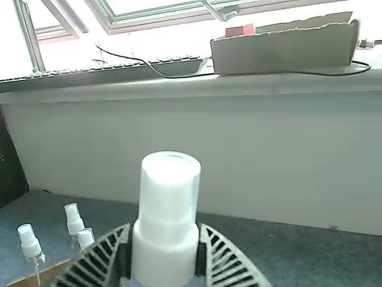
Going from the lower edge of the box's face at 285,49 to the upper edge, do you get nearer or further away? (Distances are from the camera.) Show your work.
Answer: Normal (right, down, forward): x=-0.44, y=0.50, z=-0.75
Result: Nearer
